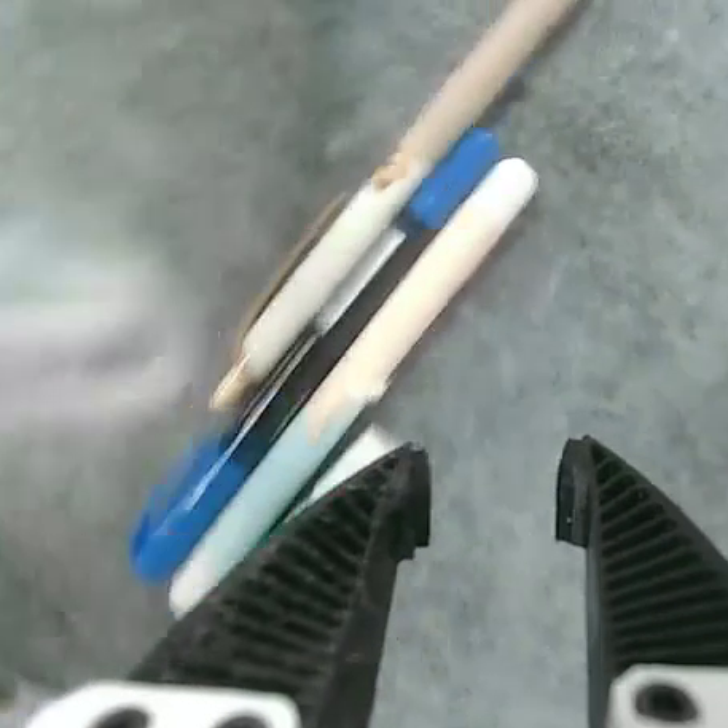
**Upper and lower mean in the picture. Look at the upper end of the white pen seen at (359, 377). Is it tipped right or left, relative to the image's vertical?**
right

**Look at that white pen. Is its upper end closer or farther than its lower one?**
closer

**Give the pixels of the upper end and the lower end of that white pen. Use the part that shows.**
(527, 163) and (173, 611)

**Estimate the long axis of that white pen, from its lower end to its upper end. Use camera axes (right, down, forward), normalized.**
[0.60, -0.78, -0.19]

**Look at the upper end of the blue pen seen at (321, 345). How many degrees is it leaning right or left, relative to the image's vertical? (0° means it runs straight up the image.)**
right by 39°

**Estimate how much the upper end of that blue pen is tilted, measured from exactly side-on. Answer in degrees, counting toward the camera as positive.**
11

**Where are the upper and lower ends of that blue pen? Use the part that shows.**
(491, 135) and (133, 574)

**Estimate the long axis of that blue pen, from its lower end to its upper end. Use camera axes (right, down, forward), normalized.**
[0.62, -0.77, -0.15]

